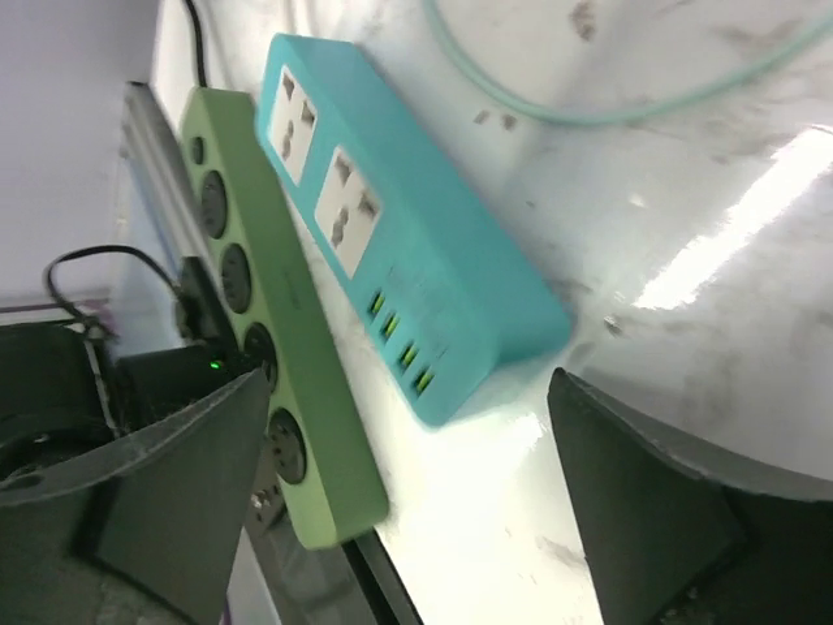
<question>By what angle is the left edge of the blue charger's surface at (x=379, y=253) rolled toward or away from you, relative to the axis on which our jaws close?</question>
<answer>49° away</answer>
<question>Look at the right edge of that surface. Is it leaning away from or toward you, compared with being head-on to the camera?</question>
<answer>toward</answer>
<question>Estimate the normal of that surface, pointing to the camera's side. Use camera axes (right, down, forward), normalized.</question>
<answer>(-0.75, 0.12, -0.65)</answer>
